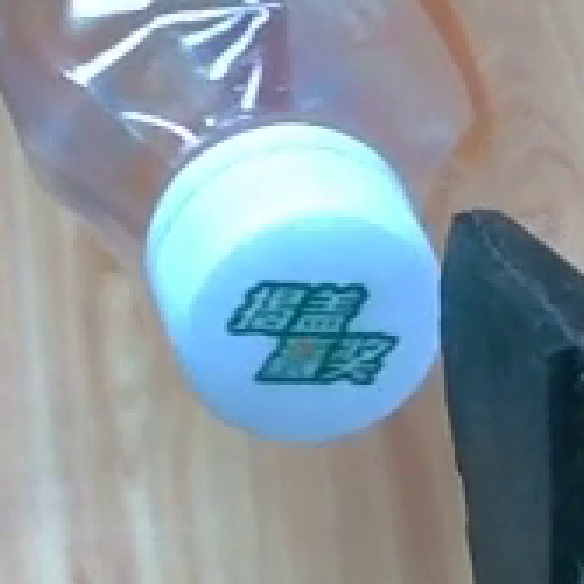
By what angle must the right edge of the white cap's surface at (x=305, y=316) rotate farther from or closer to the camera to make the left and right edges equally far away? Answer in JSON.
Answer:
{"turn": "closer", "degrees": 13}
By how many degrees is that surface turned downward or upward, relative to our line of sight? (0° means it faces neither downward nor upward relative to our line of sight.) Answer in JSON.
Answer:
{"direction": "down", "degrees": 29}
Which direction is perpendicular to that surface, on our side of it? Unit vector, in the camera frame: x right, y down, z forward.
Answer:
x=0.19, y=0.47, z=-0.86
